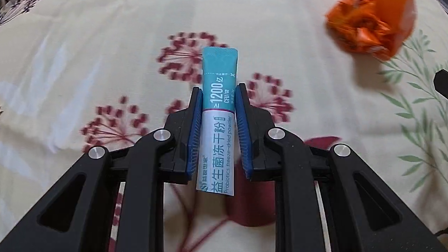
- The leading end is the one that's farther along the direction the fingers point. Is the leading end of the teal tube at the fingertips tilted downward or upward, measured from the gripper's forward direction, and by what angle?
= Up by 33 degrees.
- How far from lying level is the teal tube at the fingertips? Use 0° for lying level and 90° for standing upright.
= 1 degree.
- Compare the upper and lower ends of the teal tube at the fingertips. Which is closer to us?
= Lower.
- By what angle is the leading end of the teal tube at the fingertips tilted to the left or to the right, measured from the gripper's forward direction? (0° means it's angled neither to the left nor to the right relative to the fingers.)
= Right by 2 degrees.
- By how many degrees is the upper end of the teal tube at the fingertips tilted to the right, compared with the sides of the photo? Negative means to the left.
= 2
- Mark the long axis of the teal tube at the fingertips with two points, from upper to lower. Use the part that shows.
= (220, 47) and (215, 195)
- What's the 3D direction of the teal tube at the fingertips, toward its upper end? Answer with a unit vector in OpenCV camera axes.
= [0.02, -0.95, 0.32]
